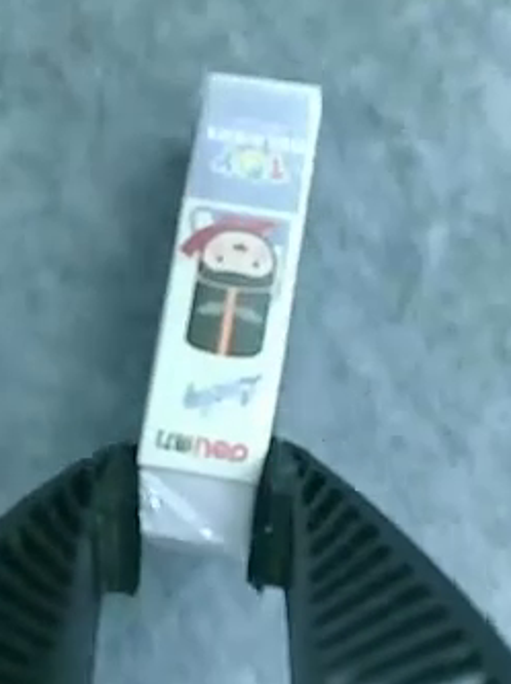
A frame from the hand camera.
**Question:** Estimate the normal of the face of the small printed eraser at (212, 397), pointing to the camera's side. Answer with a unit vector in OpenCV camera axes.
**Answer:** (-0.04, 0.10, -0.99)

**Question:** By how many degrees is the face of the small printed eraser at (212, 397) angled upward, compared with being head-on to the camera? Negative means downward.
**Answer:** -9

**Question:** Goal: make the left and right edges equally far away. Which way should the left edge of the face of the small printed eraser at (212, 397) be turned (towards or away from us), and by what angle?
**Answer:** Turn it 5 degrees towards us

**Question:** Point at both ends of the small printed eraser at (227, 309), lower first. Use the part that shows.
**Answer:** (185, 542) and (269, 78)

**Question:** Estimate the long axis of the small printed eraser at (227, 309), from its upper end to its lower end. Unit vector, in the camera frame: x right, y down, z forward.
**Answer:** (-0.18, 0.98, 0.07)

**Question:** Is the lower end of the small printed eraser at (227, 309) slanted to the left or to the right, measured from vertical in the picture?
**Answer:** Left

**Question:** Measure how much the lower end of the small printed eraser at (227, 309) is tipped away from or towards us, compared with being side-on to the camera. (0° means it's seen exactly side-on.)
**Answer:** 2 degrees away

